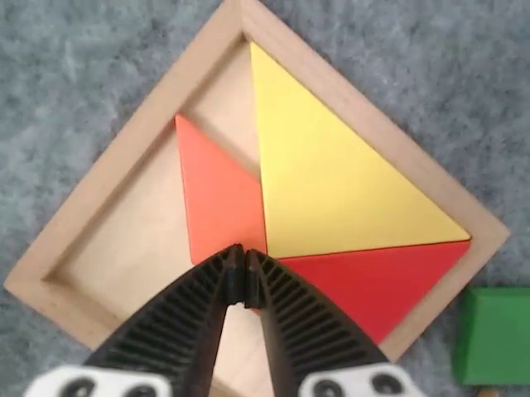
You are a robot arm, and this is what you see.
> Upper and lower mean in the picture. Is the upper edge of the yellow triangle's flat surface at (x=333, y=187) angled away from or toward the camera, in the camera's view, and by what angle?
5 degrees toward the camera
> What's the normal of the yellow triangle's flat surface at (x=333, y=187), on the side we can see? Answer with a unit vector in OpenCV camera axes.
x=0.01, y=0.12, z=-0.99
